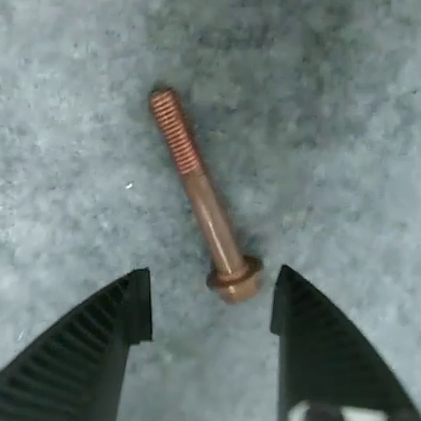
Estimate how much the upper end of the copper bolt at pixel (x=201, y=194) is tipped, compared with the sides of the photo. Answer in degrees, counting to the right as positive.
-22

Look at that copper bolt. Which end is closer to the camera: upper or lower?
Upper

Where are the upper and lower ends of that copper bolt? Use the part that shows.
(x=158, y=89) and (x=244, y=299)

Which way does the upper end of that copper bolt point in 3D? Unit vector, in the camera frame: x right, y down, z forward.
(-0.36, -0.89, -0.28)

